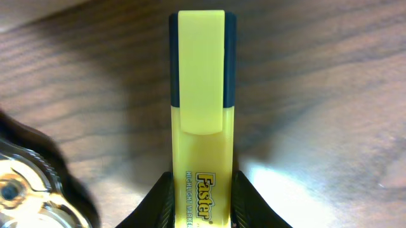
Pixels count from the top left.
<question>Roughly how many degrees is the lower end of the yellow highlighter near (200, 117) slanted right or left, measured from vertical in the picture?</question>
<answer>1° right</answer>
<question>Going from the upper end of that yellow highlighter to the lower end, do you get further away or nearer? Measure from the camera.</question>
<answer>further away</answer>
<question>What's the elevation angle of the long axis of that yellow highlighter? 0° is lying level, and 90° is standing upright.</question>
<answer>1°</answer>
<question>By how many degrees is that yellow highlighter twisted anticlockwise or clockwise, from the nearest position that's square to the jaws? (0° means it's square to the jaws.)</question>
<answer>1° anticlockwise</answer>
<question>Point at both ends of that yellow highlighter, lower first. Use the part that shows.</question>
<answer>(202, 227) and (199, 10)</answer>
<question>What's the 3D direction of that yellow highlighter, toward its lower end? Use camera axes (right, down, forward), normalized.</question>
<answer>x=0.01, y=0.98, z=0.22</answer>
